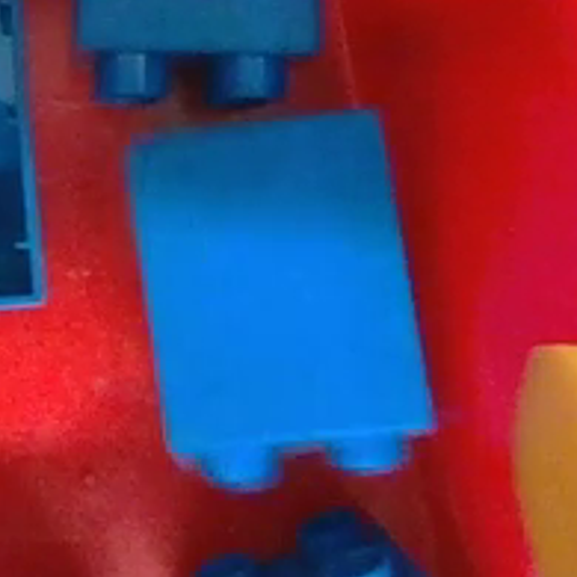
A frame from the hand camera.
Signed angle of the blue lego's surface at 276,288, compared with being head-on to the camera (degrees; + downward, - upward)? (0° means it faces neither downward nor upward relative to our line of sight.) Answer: 4
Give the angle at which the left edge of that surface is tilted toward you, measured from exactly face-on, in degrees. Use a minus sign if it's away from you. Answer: 10
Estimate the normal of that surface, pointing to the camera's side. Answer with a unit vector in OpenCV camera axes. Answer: [0.18, 0.07, -0.98]
